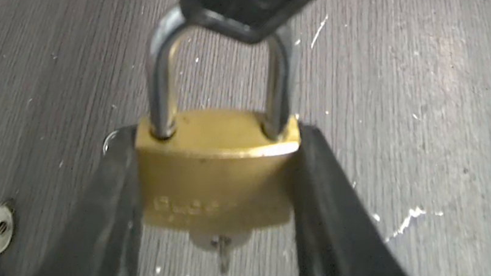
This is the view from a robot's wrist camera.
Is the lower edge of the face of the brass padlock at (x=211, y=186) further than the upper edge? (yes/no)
yes

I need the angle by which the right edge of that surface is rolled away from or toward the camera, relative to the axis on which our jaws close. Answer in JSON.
{"direction": "toward", "degrees": 5}

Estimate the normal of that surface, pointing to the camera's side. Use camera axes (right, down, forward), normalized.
[-0.01, 0.65, -0.76]

